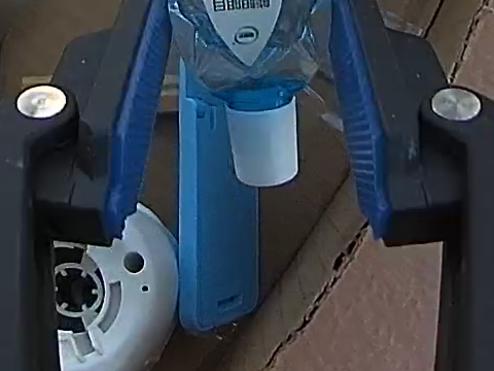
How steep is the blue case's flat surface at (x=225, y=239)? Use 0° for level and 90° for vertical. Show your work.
Normal (right, down, forward): (0.83, -0.03, -0.56)
Up: (-0.09, 0.04, -1.00)
Result: 61°.
